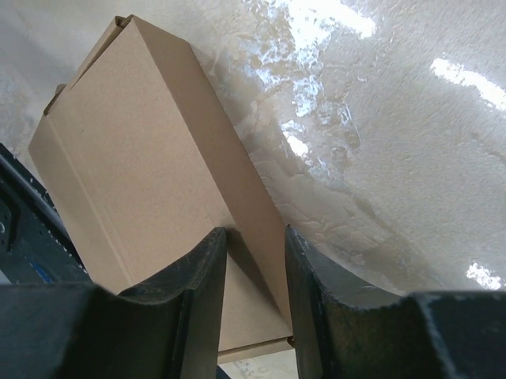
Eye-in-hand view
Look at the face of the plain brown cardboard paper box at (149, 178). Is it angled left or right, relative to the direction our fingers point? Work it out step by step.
Normal (right, down, forward): (-0.46, 0.19, -0.87)
Fingers: (0.01, -0.76, 0.65)
Result: left
